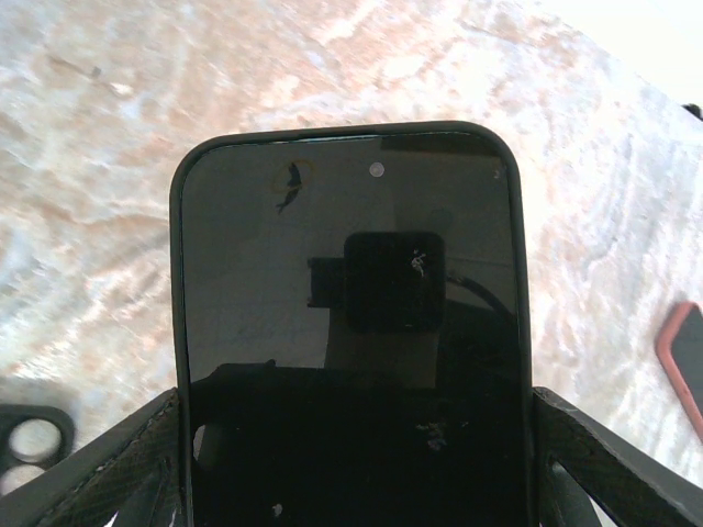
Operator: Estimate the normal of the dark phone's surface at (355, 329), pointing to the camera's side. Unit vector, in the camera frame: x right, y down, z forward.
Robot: (-0.01, -0.04, -1.00)
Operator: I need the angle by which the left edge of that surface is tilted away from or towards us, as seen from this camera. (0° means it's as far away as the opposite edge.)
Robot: 0°.
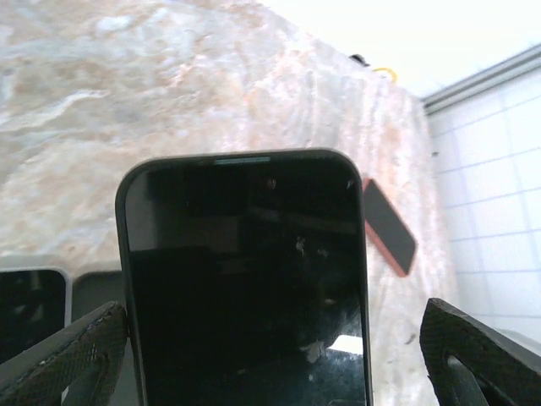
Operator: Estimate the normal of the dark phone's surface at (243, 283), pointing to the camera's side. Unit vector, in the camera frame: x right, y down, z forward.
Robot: (0.21, 0.07, -0.97)
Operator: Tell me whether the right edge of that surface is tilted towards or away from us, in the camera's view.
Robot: Away.
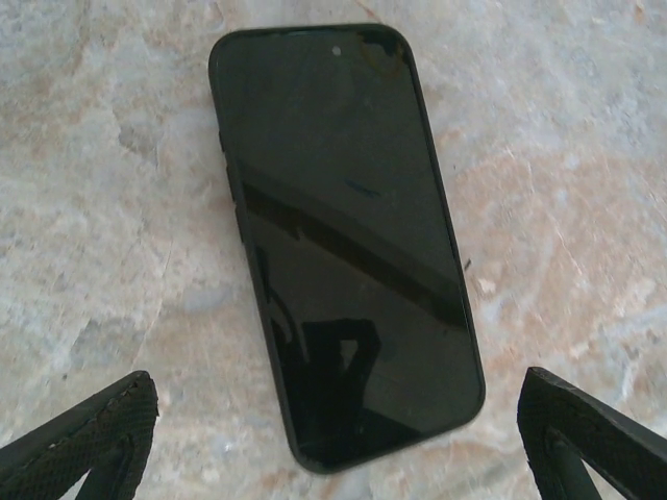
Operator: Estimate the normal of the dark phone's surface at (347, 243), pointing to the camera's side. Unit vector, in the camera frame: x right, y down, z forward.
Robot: (0.29, -0.07, -0.95)
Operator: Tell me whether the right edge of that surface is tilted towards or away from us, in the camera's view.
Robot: Away.
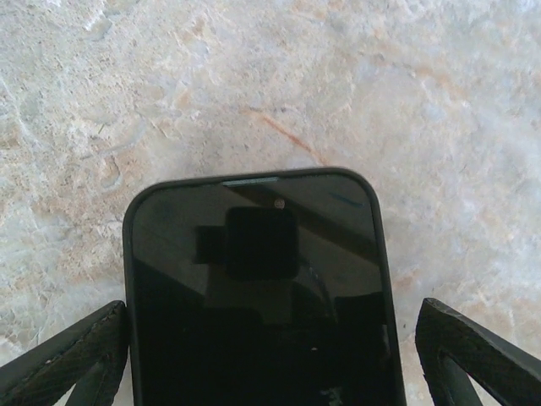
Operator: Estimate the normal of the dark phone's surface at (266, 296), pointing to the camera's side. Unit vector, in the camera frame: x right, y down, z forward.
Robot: (0.08, -0.11, -0.99)
